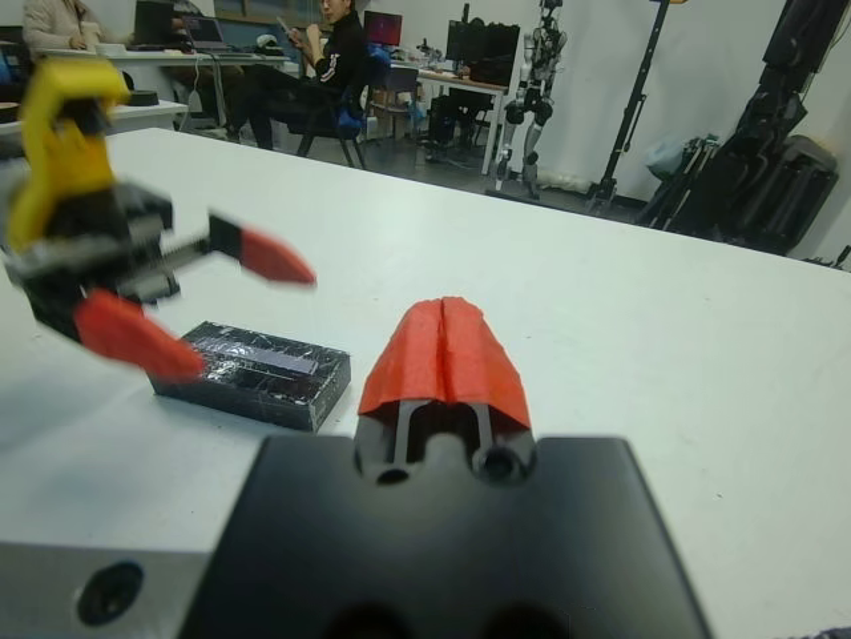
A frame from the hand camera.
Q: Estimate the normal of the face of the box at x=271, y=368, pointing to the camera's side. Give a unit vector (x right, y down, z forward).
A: [0.08, -0.83, -0.56]
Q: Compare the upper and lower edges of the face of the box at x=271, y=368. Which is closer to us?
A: The lower edge
